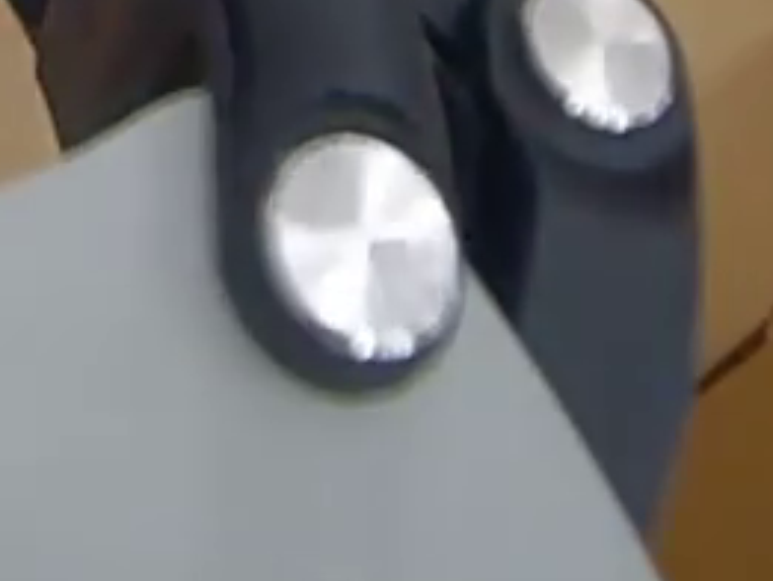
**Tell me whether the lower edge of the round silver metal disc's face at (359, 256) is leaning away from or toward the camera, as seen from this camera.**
toward

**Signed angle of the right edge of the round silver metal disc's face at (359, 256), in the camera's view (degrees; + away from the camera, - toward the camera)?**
18

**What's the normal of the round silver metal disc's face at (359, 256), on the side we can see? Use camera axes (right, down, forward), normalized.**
x=0.31, y=-0.32, z=-0.90

